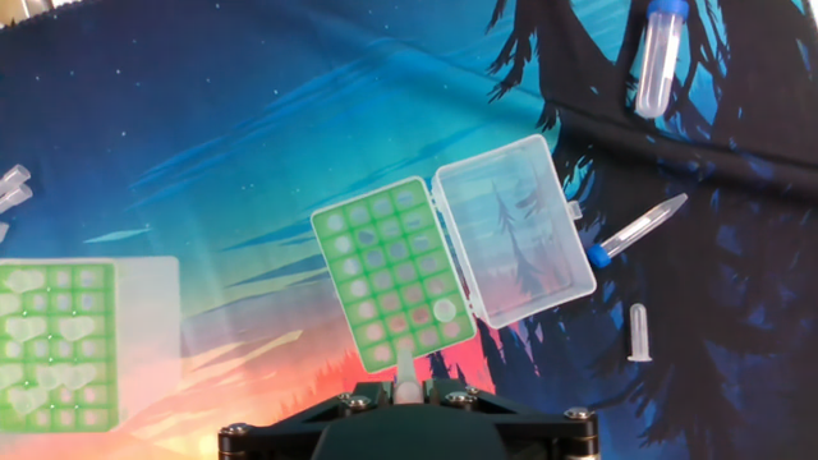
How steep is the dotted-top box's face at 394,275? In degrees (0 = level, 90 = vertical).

2°

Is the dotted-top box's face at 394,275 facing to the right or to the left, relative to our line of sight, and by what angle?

3° to the left

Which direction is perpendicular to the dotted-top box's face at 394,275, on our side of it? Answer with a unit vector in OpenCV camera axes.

(-0.03, -0.01, -1.00)

